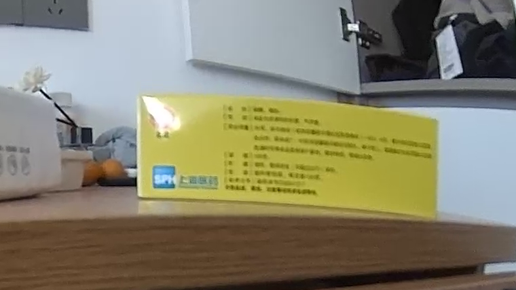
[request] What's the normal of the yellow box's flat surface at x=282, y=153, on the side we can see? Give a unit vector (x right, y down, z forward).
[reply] x=0.13, y=-0.07, z=-0.99
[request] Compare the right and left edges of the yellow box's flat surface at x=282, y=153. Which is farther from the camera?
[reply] the right edge
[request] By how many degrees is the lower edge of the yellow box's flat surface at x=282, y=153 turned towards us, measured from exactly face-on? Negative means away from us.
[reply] 3
